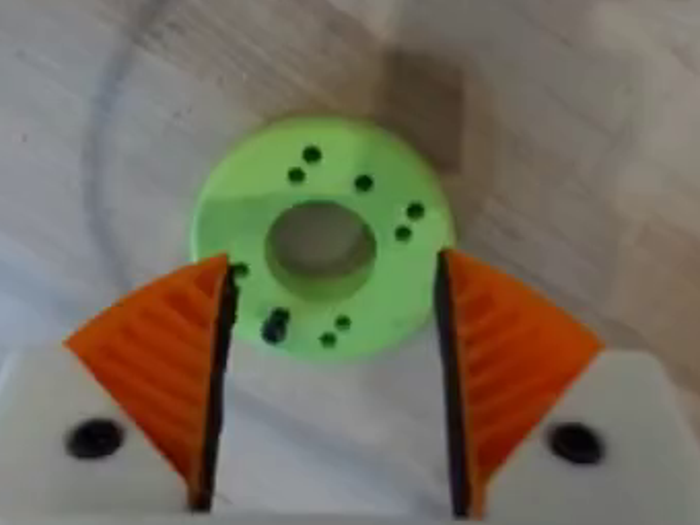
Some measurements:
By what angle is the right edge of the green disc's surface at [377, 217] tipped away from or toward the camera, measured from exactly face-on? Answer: 0°
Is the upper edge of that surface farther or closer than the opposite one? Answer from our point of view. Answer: closer
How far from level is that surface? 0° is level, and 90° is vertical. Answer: 0°
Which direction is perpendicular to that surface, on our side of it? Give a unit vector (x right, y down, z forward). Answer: [-0.03, 0.42, -0.91]
